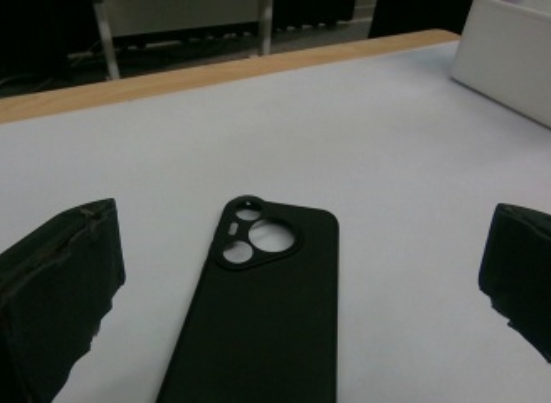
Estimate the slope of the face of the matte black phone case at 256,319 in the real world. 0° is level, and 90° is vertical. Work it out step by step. Normal (right, down, forward): (0.08, -0.74, -0.66)
Up: (0.08, -0.73, -0.67)
Result: 1°
